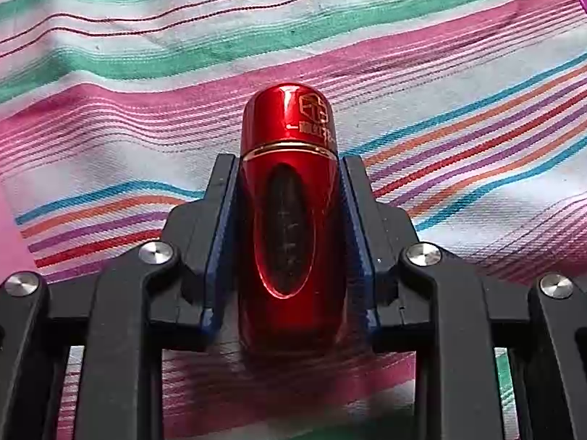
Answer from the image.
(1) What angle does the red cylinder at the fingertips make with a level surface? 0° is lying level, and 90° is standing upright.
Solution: 7 degrees
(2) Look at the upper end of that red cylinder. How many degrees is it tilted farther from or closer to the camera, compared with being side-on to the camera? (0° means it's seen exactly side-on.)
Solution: farther by 14 degrees
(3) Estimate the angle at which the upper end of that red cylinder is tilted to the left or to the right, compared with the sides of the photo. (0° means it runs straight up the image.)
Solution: left by 1 degree
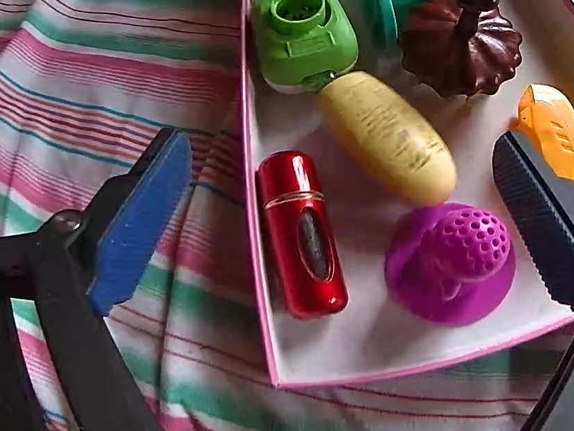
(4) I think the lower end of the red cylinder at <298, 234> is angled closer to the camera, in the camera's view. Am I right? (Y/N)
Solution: Y
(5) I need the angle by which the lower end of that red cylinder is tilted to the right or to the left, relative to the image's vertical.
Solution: right by 14 degrees
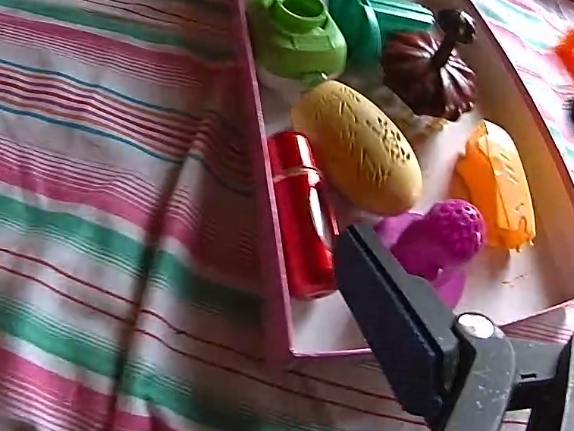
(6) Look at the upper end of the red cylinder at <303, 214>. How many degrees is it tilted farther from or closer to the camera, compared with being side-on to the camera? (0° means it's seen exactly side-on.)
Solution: farther by 24 degrees
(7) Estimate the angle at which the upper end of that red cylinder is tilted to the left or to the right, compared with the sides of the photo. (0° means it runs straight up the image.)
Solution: left by 8 degrees
